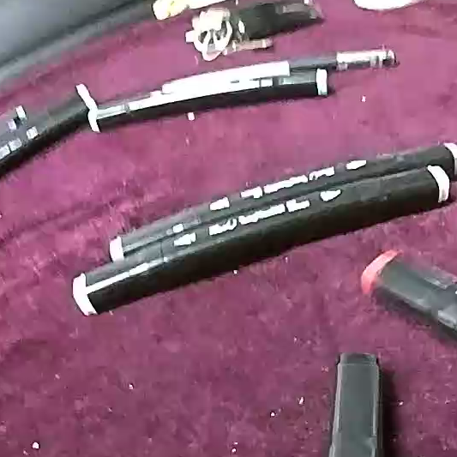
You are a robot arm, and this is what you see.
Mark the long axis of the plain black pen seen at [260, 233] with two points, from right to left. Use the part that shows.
[450, 181] and [75, 302]

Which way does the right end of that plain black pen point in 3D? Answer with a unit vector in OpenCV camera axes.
[0.95, -0.31, 0.03]

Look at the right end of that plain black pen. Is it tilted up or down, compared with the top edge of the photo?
Up.

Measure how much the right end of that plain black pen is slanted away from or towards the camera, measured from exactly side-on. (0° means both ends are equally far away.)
5 degrees away from the camera.

